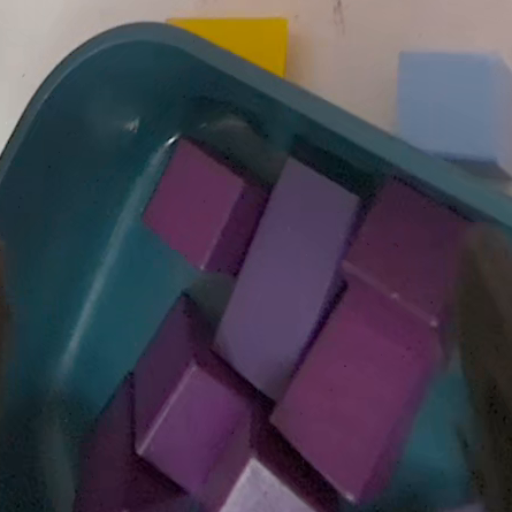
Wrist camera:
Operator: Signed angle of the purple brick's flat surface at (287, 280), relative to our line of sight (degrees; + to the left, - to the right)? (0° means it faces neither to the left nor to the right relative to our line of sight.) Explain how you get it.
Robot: Normal (right, down, forward): x=-0.43, y=-0.08, z=-0.90
Result: 24
